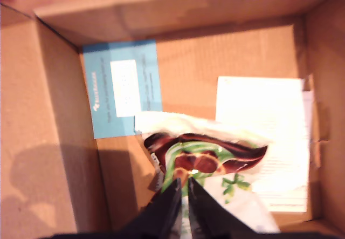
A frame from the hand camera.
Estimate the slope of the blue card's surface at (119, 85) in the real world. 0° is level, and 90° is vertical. 1°
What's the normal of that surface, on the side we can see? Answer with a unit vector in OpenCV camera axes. [0.03, 0.05, -1.00]
